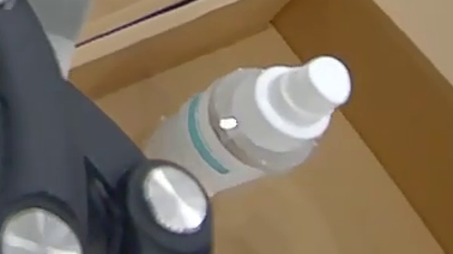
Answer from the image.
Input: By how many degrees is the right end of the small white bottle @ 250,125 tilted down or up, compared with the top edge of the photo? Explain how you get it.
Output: Ends: right 351,75; left 154,169
Result: 25° up
